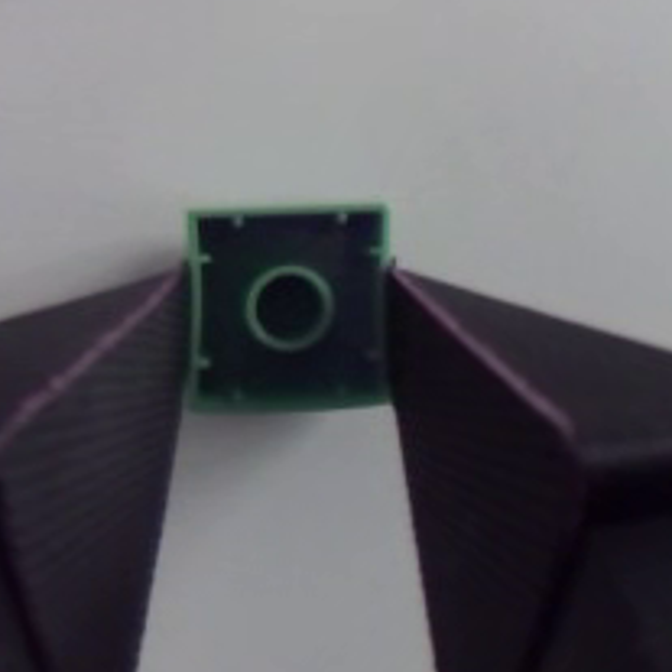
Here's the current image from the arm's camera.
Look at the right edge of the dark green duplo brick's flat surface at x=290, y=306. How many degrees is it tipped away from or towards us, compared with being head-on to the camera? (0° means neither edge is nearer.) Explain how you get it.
Normal (right, down, forward): (0.07, 0.14, -0.99)
Result: 0 deg
